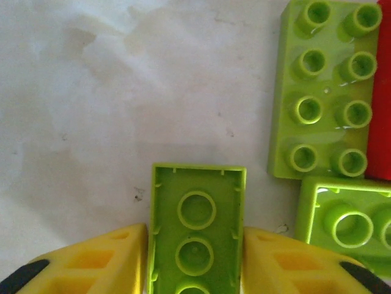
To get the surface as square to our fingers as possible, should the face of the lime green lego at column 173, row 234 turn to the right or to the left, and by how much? turn it 2 deg to the right
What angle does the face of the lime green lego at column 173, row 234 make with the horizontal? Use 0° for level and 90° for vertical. 2 deg
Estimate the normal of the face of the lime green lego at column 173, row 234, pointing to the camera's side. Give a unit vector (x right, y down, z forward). (-0.03, 0.03, -1.00)
